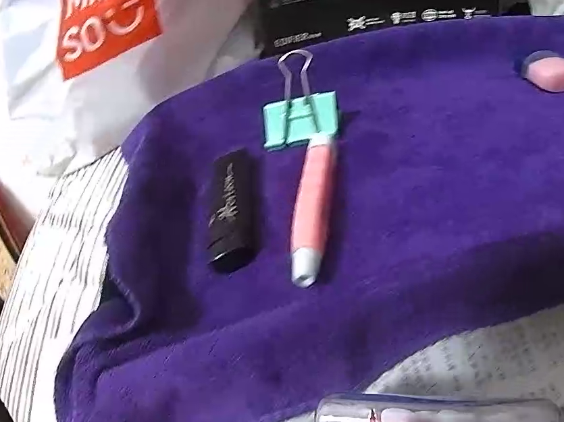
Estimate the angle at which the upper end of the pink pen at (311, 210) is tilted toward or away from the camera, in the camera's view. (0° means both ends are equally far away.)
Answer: 44 deg away
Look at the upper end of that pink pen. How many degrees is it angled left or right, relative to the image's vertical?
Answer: 7 deg right
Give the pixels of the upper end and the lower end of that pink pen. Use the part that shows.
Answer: (323, 133) and (304, 287)
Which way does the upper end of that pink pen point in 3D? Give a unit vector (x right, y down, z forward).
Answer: (0.11, -0.73, 0.67)
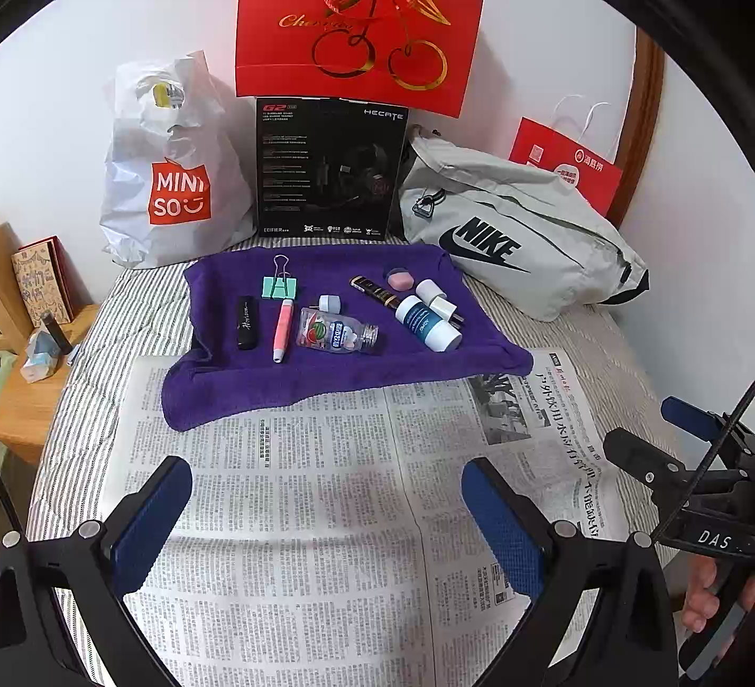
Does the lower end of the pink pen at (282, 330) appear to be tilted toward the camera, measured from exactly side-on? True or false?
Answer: true
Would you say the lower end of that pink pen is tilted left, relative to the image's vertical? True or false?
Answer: true
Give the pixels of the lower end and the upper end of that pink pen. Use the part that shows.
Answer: (277, 362) and (288, 299)
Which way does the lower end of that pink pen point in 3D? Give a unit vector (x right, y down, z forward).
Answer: (0.04, 0.77, -0.64)
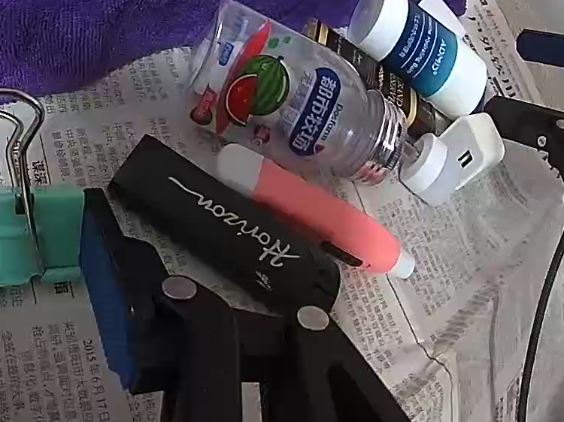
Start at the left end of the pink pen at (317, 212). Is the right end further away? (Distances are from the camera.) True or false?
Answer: true
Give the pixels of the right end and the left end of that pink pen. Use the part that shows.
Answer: (411, 273) and (218, 152)
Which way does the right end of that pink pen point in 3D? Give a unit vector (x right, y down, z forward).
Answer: (0.81, 0.48, 0.35)
